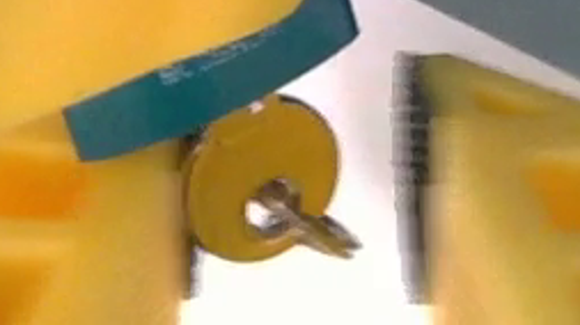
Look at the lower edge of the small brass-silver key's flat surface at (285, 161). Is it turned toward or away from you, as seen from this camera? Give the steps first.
Normal (right, down, forward): x=0.57, y=0.44, z=-0.70
Result: away from me
